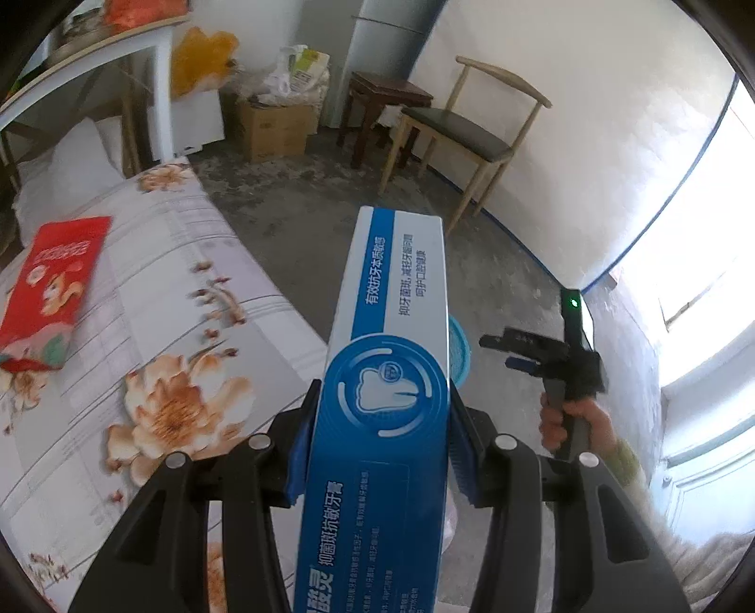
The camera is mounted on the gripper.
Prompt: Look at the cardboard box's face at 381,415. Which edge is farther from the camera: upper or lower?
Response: Upper.

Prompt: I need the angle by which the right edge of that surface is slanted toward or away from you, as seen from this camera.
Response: Away by 5 degrees.

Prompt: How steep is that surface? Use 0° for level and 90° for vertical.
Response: 11 degrees.

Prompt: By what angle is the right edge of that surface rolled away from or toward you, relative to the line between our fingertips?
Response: Away by 3 degrees.

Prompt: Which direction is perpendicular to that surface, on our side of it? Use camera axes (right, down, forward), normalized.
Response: [0.07, -0.58, -0.81]

